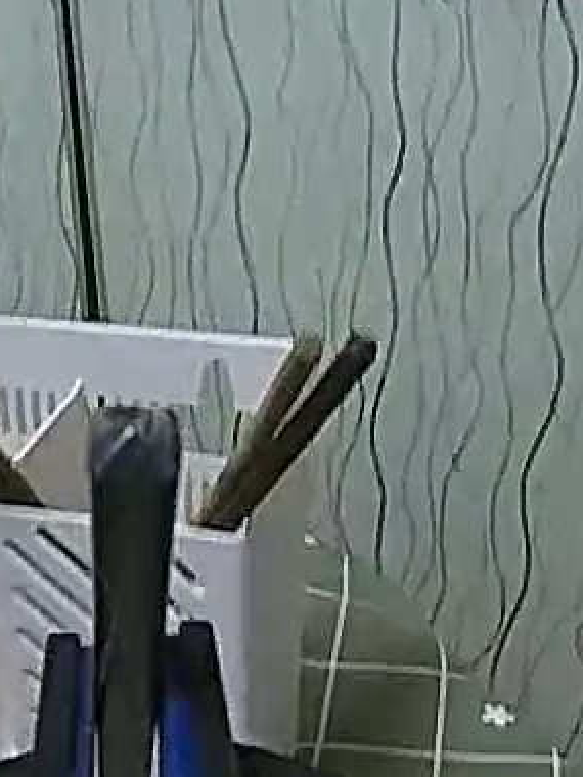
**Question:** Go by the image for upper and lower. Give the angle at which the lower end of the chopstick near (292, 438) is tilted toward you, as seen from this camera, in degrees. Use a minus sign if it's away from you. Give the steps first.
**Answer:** Ends: lower (212, 535); upper (370, 339)
Axis, upper to lower (right, down, forward): (-0.39, 0.52, 0.76)
Result: -52

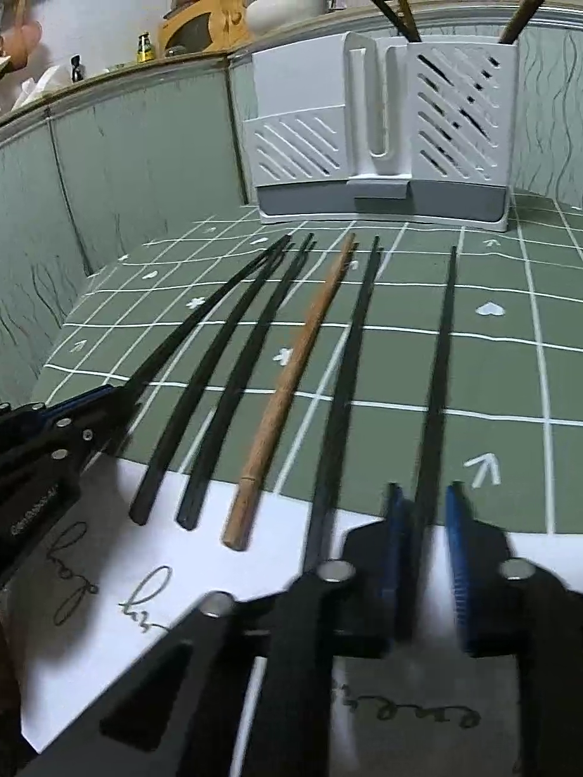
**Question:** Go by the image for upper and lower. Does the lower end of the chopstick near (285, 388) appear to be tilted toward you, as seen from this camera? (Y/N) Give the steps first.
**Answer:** Ends: lower (231, 548); upper (355, 235)
Axis, upper to lower (right, down, forward): (-0.27, 0.70, -0.66)
Result: Y

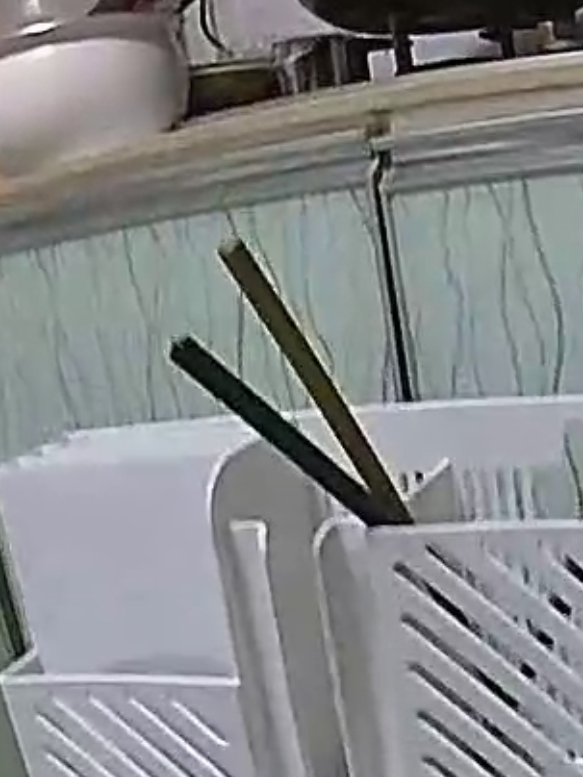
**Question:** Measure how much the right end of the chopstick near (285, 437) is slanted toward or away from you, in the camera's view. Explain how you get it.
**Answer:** Ends: right (396, 534); left (173, 342)
Axis, left to right (right, down, forward): (0.70, 0.63, 0.32)
Result: 20 deg away.

